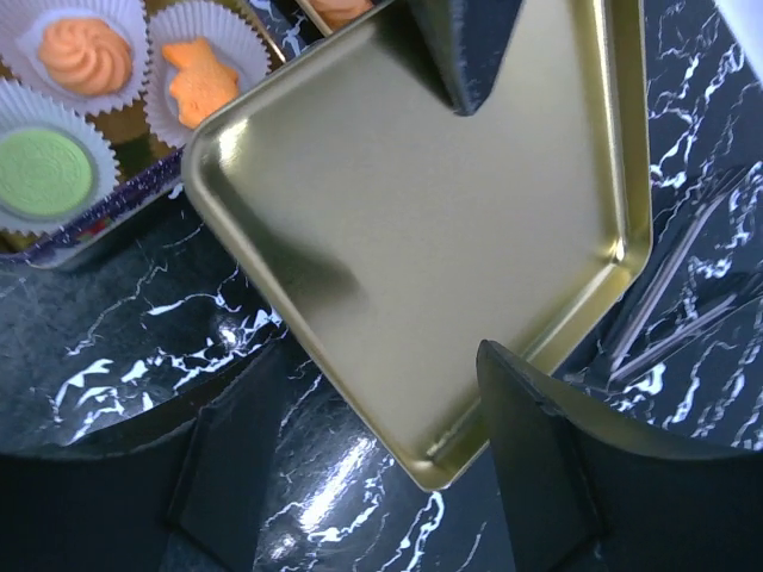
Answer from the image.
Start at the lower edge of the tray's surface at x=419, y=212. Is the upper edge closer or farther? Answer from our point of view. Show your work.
Normal (right, down, forward): x=0.61, y=0.28, z=-0.74
Result: Closer.
